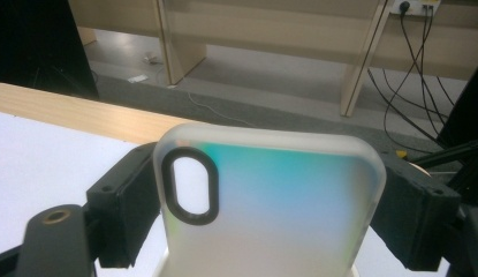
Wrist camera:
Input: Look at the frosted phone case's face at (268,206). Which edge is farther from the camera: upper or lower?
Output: the lower edge
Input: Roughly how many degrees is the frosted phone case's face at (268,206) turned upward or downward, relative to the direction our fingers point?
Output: 8 deg downward
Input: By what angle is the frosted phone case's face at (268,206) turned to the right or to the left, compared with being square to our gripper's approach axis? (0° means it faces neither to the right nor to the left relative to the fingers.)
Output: 6 deg to the left
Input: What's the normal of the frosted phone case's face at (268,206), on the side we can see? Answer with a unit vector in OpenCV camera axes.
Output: x=-0.07, y=0.44, z=-0.90
